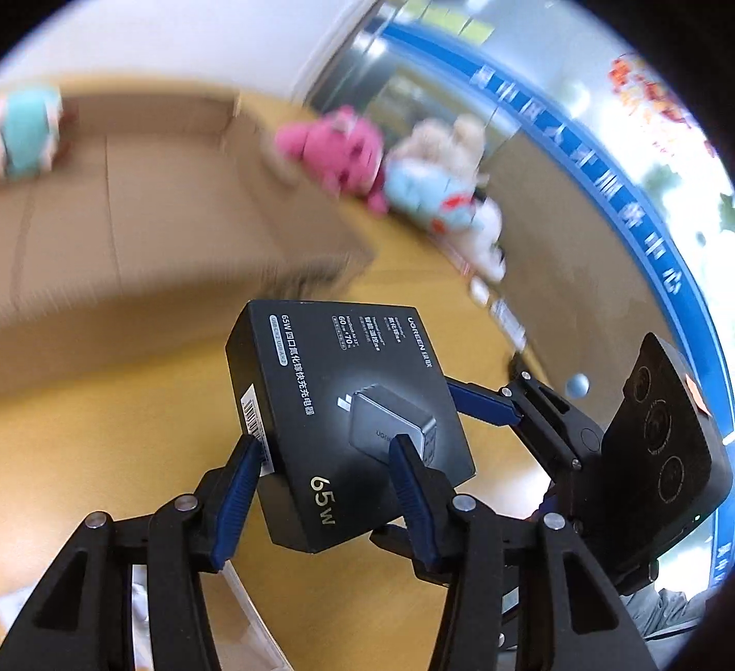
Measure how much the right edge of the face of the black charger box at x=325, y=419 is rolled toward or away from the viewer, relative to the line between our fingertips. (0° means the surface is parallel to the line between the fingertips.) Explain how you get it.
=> Normal (right, down, forward): [0.50, -0.48, -0.72]
Line between the fingertips: [0.99, 0.01, 0.15]
Result: 22 degrees away.
